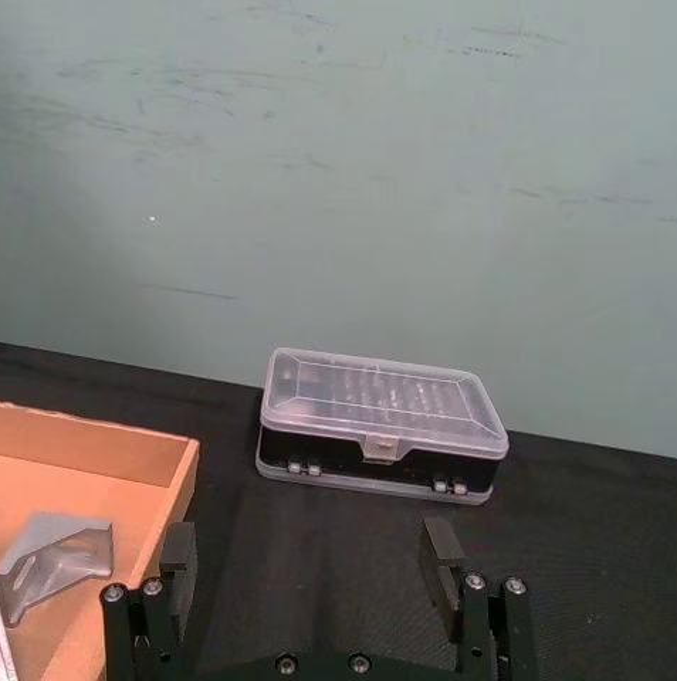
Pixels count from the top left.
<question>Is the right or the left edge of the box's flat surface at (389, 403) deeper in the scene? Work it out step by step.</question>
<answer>Normal (right, down, forward): (0.18, -0.85, -0.49)
Result: The right edge.</answer>
